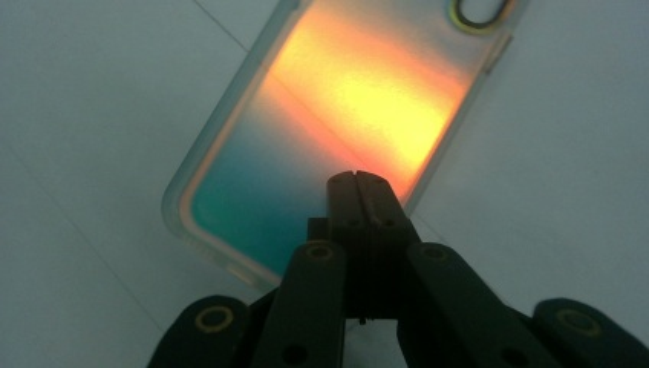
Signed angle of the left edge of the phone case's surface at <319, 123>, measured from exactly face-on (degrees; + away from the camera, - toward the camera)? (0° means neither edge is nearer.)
7

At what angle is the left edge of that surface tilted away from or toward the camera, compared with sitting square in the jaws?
away from the camera by 6°

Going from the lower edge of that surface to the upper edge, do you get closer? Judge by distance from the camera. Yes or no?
no

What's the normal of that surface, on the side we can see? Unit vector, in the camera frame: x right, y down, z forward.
[-0.09, -0.08, -0.99]

